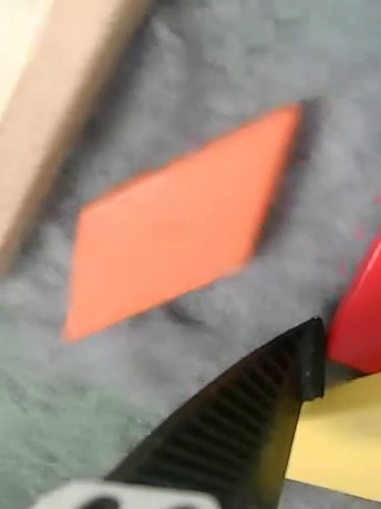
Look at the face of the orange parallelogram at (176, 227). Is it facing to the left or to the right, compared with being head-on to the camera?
left
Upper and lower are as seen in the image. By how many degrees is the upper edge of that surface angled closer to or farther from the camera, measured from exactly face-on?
24° closer
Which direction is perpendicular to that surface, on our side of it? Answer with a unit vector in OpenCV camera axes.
[-0.33, 0.43, -0.84]
